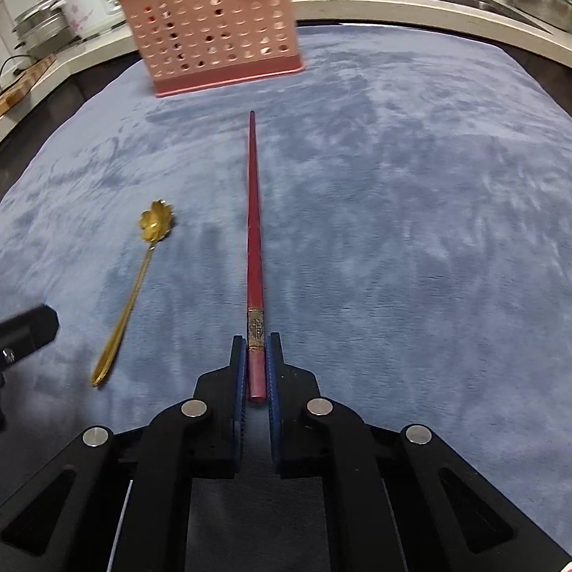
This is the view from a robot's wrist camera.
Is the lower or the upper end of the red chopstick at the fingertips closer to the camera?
The lower end.
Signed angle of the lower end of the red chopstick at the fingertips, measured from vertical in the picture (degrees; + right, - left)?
1
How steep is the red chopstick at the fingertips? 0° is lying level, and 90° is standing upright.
3°.
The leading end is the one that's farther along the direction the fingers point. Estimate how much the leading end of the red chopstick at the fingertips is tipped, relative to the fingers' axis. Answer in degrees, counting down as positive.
-38
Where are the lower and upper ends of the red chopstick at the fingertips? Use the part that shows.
[257, 404] and [251, 111]
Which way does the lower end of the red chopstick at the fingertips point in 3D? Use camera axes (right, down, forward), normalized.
x=0.07, y=0.83, z=-0.55
